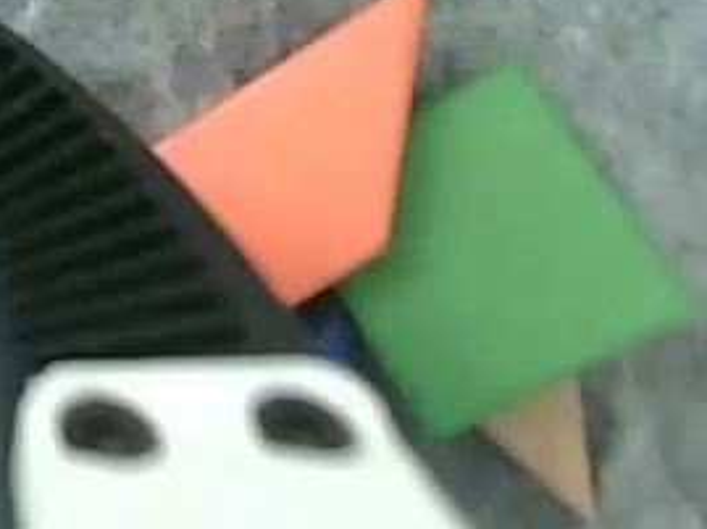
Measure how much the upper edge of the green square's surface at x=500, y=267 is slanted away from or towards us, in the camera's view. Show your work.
Normal (right, down, forward): x=0.05, y=-0.03, z=-1.00
Result: 2 degrees away
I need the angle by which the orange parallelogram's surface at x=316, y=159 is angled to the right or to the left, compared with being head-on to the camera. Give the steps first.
Normal (right, down, forward): x=-0.06, y=-0.04, z=-1.00
Result: 5 degrees left
